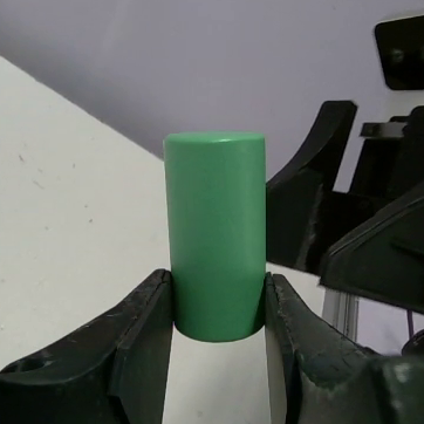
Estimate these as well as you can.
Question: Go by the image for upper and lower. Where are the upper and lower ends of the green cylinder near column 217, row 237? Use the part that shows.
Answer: column 213, row 132 and column 220, row 341

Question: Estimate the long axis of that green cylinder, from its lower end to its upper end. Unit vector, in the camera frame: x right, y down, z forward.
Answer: x=-0.03, y=-0.98, z=-0.22

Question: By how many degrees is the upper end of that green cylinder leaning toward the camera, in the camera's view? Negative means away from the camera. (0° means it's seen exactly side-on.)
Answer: 17

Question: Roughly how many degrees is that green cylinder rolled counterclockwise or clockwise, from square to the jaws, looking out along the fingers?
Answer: counterclockwise by 1 degree

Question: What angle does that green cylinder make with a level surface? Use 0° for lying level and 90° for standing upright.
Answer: 52 degrees

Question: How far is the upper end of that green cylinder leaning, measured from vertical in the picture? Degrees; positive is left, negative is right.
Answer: 2

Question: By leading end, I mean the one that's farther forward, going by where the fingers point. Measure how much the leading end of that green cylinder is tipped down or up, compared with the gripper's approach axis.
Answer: up by 54 degrees

